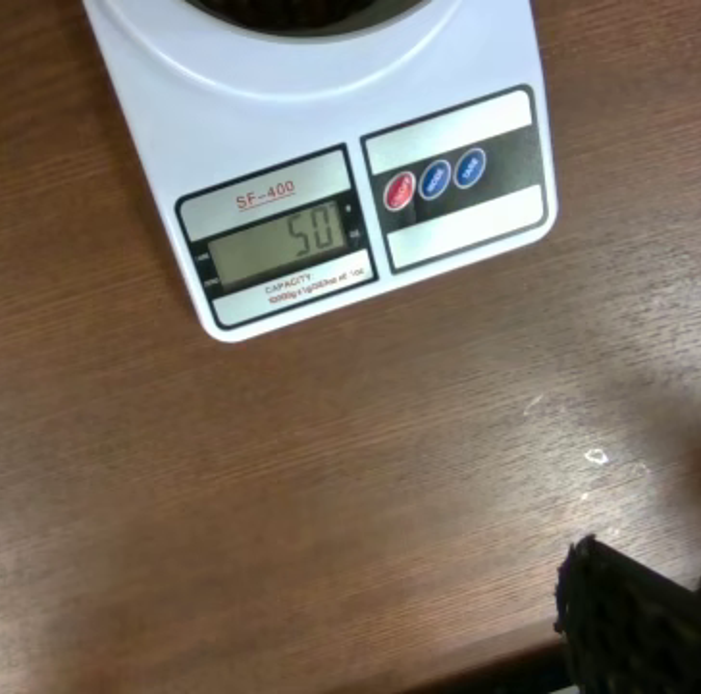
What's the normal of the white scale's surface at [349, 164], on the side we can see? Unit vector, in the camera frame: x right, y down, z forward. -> x=0.24, y=0.36, z=-0.90
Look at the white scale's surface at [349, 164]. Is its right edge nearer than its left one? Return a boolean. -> False
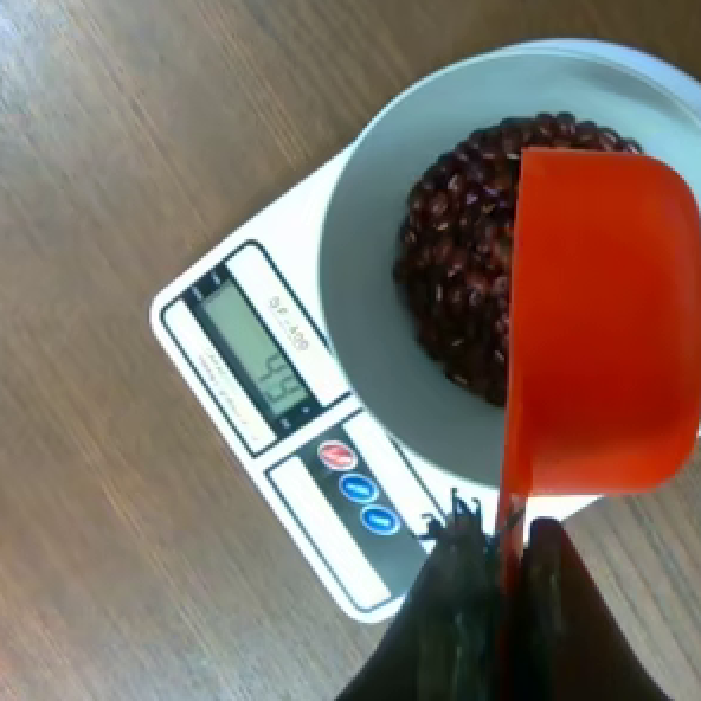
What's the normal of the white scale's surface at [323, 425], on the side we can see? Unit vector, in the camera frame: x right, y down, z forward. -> x=-0.42, y=0.25, z=-0.87
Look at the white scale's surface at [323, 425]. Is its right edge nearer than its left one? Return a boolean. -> True
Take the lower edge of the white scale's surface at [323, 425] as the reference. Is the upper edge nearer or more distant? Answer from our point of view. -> Nearer.
